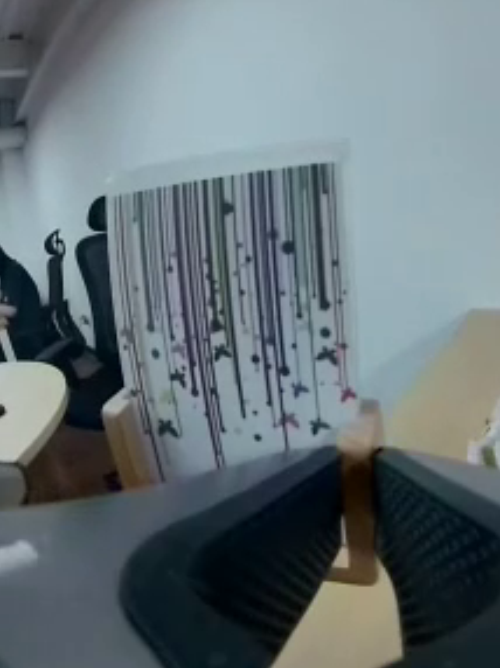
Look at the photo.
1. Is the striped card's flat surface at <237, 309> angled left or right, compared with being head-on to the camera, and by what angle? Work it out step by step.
Normal (right, down, forward): x=-0.46, y=0.24, z=-0.86
Result: left by 30°
